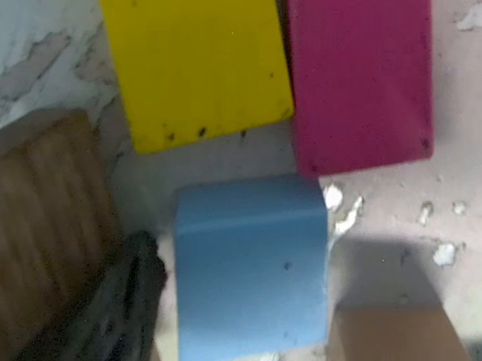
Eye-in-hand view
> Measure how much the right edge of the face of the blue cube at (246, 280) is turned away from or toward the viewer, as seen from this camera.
away by 3 degrees
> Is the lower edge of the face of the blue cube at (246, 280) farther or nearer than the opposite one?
farther
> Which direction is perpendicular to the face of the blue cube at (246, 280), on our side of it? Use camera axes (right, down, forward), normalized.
x=0.02, y=0.51, z=-0.86
